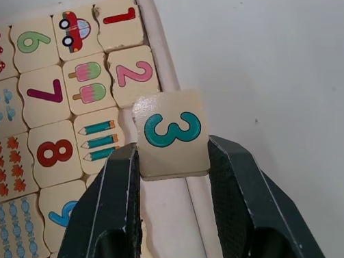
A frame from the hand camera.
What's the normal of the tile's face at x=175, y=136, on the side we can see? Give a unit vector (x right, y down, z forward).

[0.01, -0.32, -0.95]

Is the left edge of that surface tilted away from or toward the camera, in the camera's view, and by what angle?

toward the camera by 1 degree

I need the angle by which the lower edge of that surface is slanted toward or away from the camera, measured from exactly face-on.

toward the camera by 17 degrees

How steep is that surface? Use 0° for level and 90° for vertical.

10 degrees

